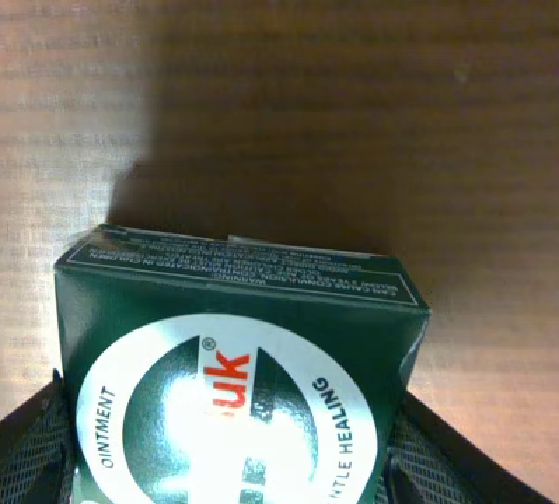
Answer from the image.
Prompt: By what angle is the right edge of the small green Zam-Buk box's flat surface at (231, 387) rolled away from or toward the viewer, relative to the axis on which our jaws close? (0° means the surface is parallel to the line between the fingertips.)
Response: 6° toward

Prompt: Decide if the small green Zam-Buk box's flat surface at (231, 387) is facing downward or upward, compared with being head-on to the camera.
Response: down

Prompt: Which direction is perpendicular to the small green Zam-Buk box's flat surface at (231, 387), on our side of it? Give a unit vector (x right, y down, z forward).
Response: [-0.01, 0.34, -0.94]

